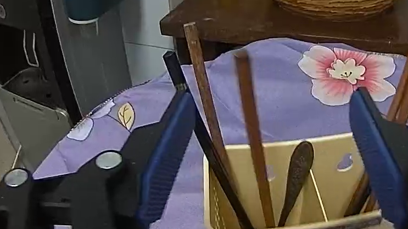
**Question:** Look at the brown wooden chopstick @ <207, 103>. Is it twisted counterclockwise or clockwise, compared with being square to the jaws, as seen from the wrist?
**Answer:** Counterclockwise

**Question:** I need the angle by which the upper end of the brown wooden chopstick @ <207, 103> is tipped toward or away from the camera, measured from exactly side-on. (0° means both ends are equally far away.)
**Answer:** 20° toward the camera

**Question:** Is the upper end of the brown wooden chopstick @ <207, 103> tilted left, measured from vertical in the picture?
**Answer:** Yes

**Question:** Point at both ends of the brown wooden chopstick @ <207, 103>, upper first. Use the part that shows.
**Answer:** <188, 22> and <230, 182>

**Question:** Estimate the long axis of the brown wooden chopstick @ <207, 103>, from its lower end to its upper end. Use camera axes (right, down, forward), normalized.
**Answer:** x=-0.24, y=-0.91, z=-0.35

